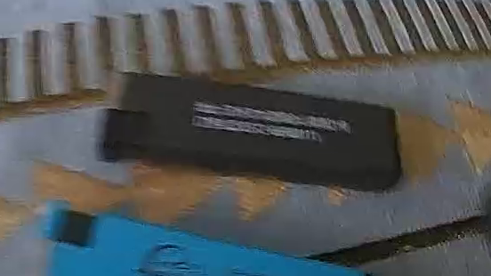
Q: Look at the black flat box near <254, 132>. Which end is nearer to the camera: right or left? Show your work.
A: Ends: right <405, 157>; left <102, 111>
Axis, left to right (right, down, forward): [0.97, 0.14, 0.18]
Result: The left end.
